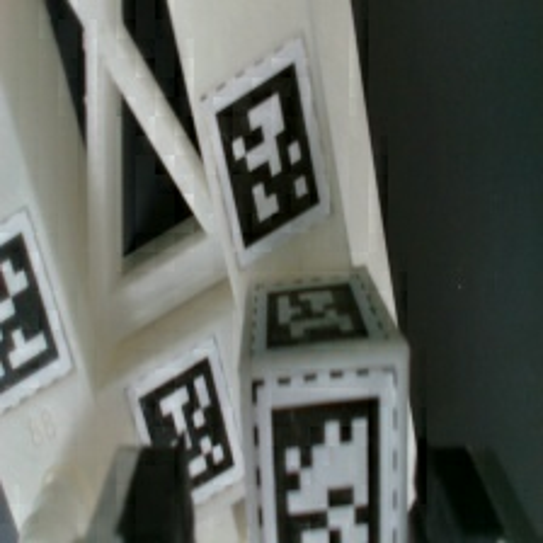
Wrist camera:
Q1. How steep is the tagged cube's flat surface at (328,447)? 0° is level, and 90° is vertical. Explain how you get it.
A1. Normal (right, down, forward): x=0.01, y=0.27, z=-0.96
Up: x=0.02, y=0.30, z=-0.95
Result: 2°.

